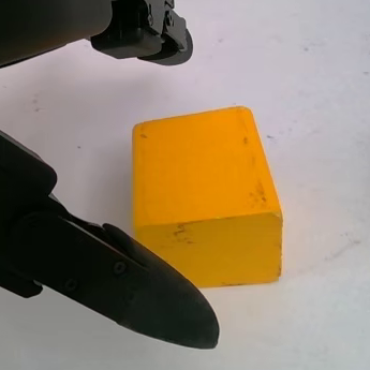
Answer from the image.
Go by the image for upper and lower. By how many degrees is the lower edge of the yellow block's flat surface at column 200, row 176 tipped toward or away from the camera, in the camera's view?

Toward the camera by 35°.

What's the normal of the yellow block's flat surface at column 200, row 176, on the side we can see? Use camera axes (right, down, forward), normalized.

[-0.16, -0.56, -0.81]

